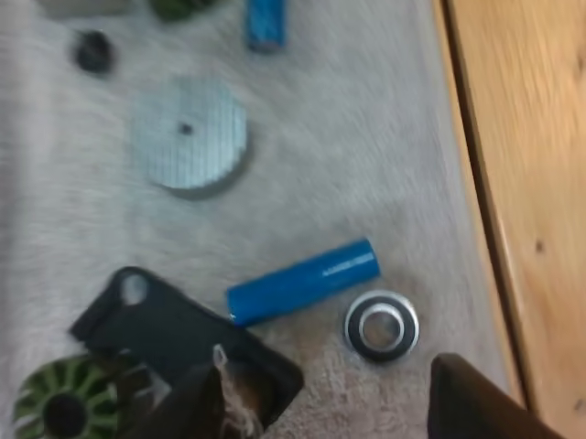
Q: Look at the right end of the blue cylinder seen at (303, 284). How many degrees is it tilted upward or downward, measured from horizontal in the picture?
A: Up by 21 degrees
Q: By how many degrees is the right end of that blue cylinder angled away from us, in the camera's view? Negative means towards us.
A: 1
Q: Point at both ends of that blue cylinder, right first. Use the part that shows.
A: (375, 256) and (229, 312)
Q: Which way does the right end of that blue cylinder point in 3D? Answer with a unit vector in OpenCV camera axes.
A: x=0.93, y=-0.36, z=0.04
